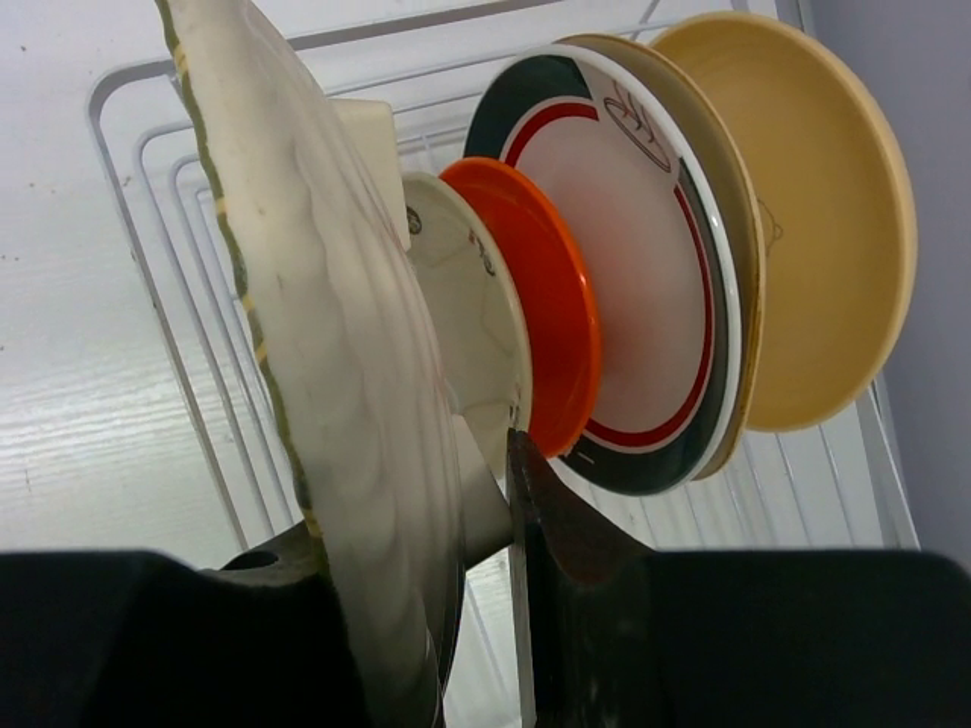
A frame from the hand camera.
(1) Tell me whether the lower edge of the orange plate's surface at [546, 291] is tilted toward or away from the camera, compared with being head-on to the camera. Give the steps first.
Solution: Normal (right, down, forward): (-0.76, 0.24, -0.61)
Result: Away
